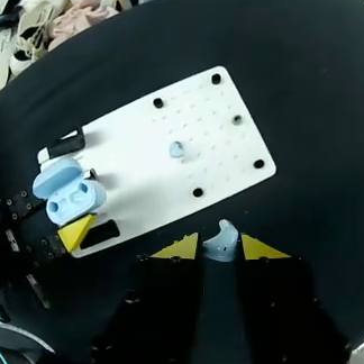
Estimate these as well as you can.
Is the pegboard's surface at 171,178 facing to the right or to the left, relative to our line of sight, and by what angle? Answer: to the left by 8°
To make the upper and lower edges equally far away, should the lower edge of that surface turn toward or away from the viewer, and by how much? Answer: turn it away from the viewer by 2°
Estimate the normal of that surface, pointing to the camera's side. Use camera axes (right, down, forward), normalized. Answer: x=-0.10, y=-0.02, z=-0.99
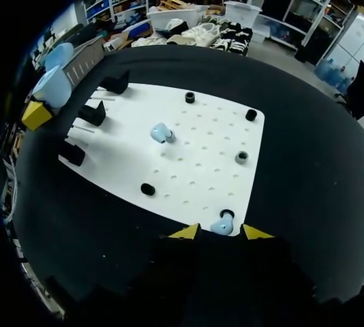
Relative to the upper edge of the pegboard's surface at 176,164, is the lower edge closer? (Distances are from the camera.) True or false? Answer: true
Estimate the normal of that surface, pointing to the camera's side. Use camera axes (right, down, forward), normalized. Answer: x=-0.12, y=-0.32, z=-0.94
